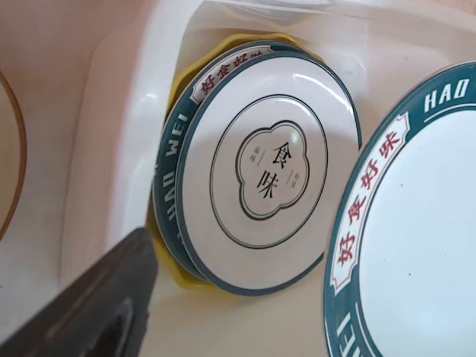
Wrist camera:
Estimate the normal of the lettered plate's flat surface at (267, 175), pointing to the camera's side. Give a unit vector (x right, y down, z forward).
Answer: x=0.48, y=0.28, z=-0.83
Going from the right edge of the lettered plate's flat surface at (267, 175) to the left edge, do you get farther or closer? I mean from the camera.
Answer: closer
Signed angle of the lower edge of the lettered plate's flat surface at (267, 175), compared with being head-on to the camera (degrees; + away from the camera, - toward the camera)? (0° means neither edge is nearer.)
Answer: 19
